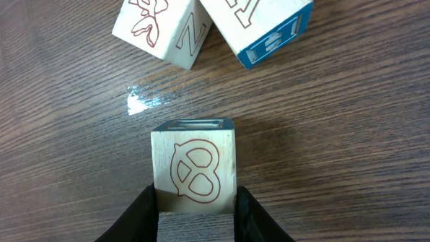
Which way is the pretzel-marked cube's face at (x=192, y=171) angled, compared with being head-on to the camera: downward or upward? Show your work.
Normal (right, down, forward): x=-0.04, y=0.19, z=-0.98
Result: Down.
